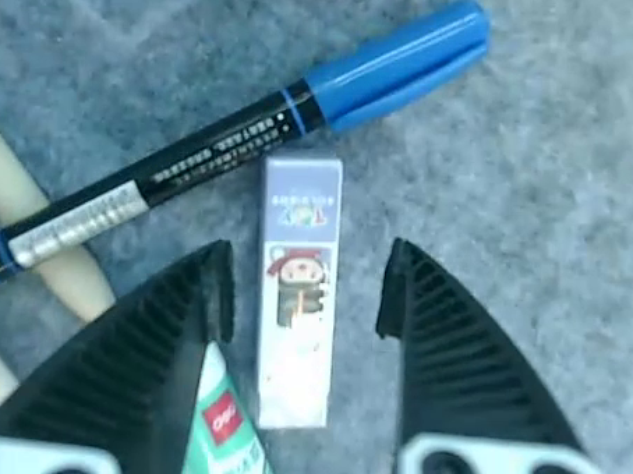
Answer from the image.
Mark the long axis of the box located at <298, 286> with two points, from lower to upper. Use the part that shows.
<294, 430> and <301, 156>

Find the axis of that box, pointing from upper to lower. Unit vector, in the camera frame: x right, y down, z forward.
x=-0.03, y=0.95, z=0.30

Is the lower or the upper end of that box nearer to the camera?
The upper end.

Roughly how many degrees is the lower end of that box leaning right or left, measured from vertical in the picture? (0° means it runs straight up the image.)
1° left.

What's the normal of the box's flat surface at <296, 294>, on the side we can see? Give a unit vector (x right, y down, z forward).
x=0.11, y=0.30, z=-0.95

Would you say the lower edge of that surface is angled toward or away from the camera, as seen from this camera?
Away from the camera.

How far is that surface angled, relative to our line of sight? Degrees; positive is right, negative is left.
5

